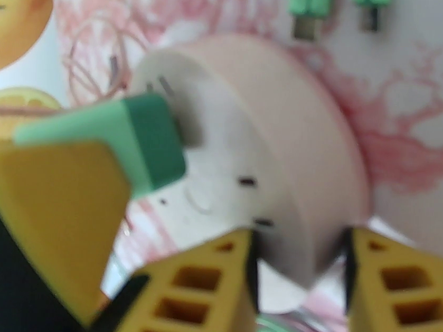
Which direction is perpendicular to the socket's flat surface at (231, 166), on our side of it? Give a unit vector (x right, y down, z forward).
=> (-0.74, 0.40, -0.54)
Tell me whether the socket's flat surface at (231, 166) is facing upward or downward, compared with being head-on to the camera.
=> downward
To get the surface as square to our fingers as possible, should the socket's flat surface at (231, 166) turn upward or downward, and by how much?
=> turn it downward by 11 degrees
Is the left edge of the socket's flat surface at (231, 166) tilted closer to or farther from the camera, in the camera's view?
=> farther from the camera
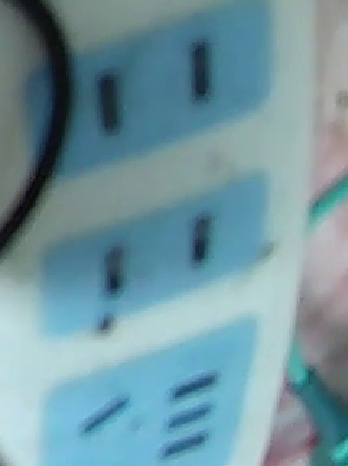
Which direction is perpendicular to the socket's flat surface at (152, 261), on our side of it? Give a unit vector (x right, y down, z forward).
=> (0.31, 0.51, -0.80)
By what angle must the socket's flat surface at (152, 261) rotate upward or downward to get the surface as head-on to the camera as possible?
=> turn it upward by 34 degrees
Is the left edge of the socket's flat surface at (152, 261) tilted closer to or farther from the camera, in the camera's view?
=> closer to the camera
